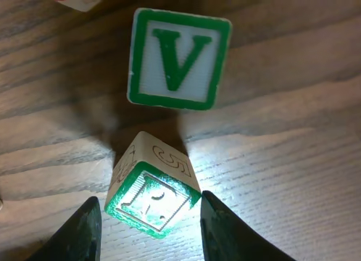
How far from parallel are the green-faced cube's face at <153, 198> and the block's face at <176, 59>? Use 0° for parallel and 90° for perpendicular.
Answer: 10 degrees
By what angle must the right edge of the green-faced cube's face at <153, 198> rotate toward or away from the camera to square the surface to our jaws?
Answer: turn it 1 degree toward the camera
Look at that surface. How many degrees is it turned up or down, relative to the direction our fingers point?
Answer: 14 degrees up
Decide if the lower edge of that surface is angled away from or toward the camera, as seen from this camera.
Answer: away
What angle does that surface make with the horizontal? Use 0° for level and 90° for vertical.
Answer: 10 degrees
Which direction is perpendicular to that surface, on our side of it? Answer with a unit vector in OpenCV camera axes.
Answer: [0.15, 0.19, -0.97]
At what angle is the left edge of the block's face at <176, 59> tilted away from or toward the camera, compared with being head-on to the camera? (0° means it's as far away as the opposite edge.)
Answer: 7 degrees toward
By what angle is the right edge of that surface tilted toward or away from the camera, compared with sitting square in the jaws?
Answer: 0 degrees
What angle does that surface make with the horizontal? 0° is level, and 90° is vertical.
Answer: 0 degrees
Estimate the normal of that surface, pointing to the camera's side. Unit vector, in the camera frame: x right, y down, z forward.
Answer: [0.13, 0.36, -0.92]
